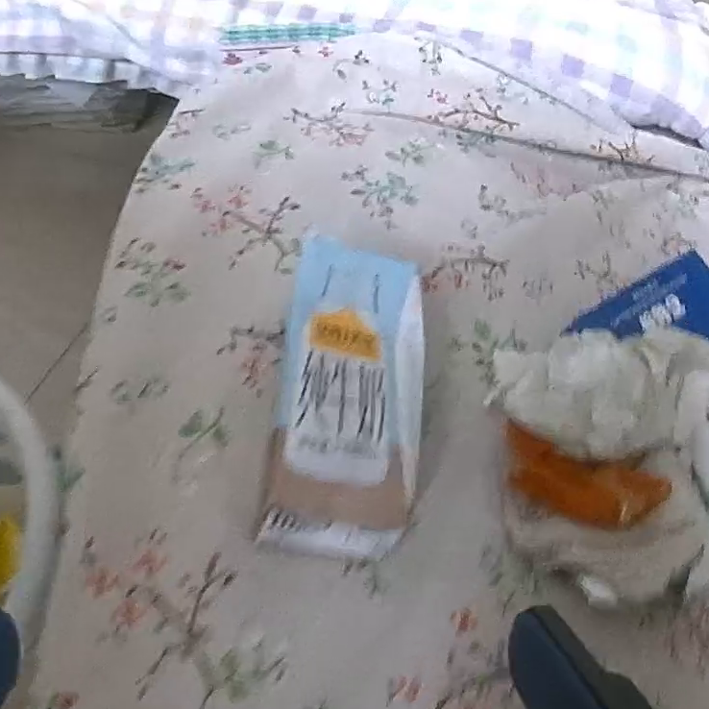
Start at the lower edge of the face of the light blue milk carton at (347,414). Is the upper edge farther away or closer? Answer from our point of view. Farther away.
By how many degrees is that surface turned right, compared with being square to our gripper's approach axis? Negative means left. 8
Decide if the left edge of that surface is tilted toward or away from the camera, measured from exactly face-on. Toward.
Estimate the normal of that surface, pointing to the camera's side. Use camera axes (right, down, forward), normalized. x=0.25, y=-0.58, z=-0.78
